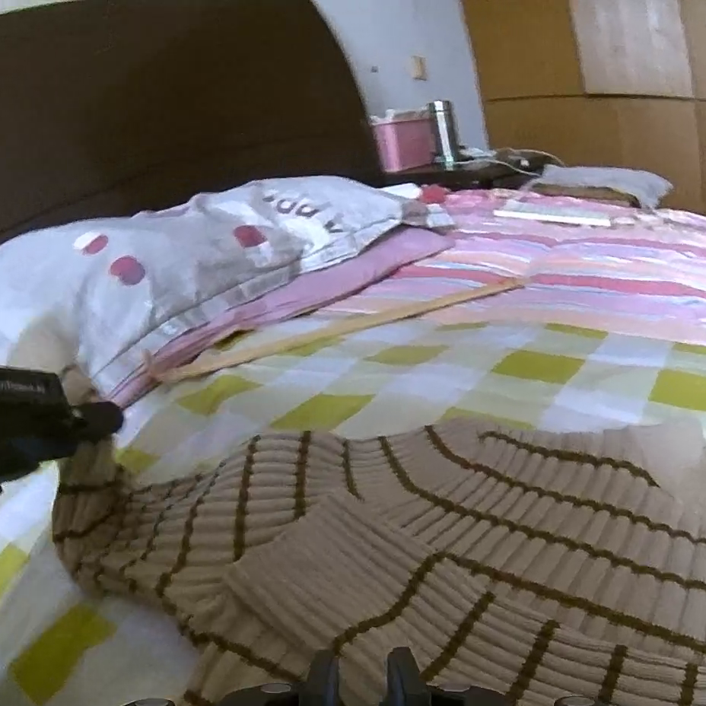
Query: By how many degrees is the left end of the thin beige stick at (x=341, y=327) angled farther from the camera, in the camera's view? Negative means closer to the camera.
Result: -29
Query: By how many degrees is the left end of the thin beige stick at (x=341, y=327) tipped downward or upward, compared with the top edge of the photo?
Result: down by 15 degrees
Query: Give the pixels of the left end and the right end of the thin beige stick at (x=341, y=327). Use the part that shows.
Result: (x=158, y=385) and (x=528, y=285)
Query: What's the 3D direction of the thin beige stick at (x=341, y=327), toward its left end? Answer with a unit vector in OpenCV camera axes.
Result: [-0.86, 0.26, -0.44]
